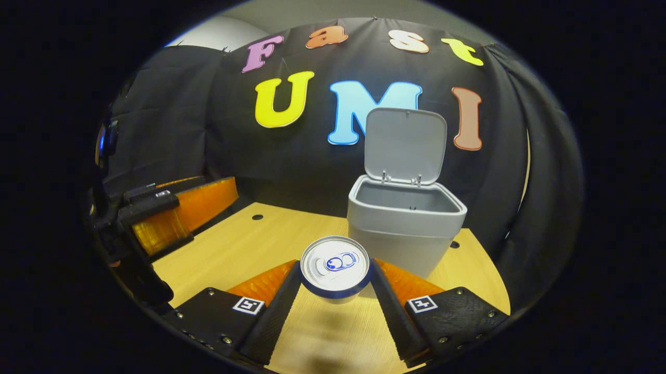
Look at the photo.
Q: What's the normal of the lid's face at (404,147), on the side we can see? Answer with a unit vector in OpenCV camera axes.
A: x=-0.26, y=0.38, z=-0.89
